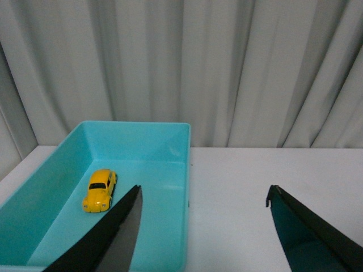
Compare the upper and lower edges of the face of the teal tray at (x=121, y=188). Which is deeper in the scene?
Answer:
Upper
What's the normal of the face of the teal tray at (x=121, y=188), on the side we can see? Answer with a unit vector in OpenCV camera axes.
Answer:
(0.01, -0.85, -0.52)
